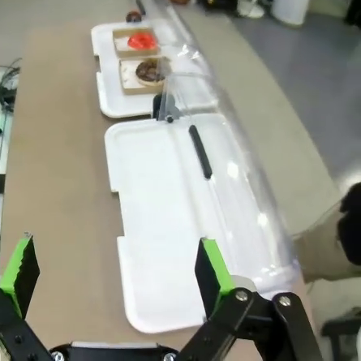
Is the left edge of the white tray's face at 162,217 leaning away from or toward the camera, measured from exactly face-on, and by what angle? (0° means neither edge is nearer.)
6° toward
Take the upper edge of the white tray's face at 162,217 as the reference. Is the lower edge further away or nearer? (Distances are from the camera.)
Nearer
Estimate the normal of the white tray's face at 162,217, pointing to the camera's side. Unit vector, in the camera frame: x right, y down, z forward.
(0.14, -0.53, -0.84)
